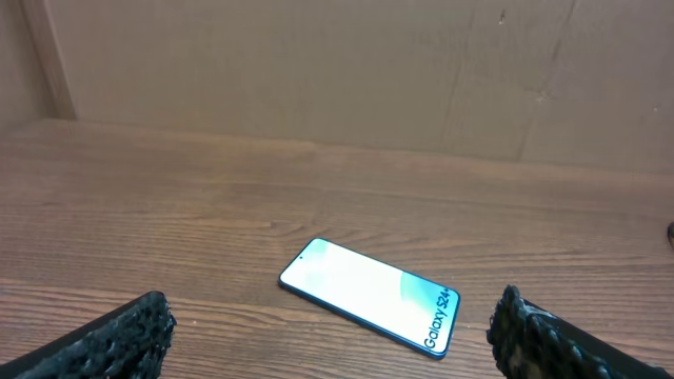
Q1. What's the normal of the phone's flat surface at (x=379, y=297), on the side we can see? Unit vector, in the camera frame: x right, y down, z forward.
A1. [0.04, -0.82, -0.57]

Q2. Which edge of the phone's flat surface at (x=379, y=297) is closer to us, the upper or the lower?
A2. lower

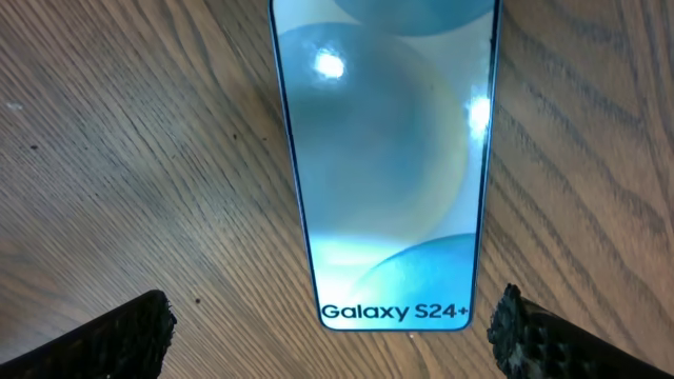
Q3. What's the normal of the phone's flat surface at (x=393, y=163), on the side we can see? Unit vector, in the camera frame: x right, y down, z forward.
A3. [-0.11, 0.43, -0.90]

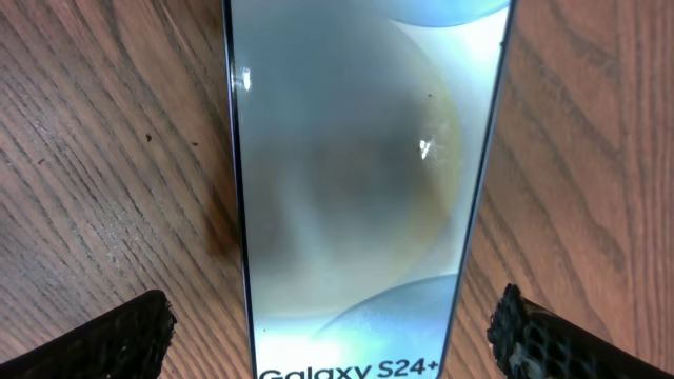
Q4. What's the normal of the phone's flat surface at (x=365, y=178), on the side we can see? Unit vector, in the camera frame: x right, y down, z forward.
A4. [0.11, 0.37, -0.92]

